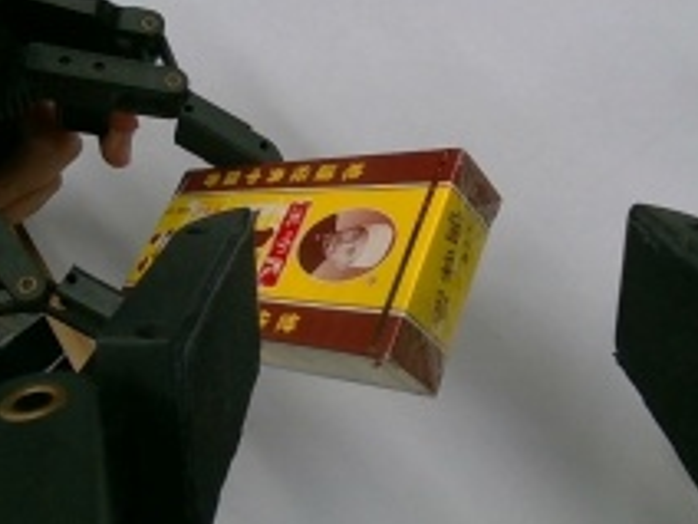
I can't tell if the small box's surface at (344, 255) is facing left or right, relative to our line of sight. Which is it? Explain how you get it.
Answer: Normal (right, down, forward): [-0.55, -0.46, -0.70]
Result: Left.
